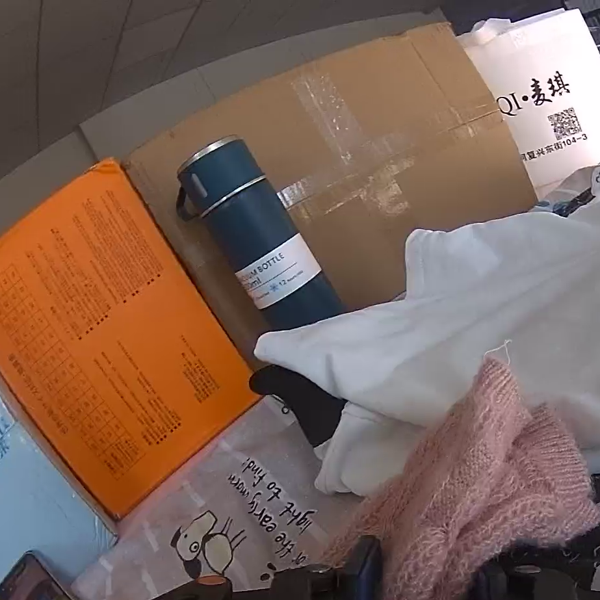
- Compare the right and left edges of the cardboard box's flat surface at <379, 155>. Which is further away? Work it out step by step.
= Normal (right, down, forward): (0.26, 0.00, -0.97)
Result: Right
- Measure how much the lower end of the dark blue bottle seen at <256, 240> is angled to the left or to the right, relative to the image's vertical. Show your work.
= Ends: lower <314, 330>; upper <199, 150>
Result: Right by 33°
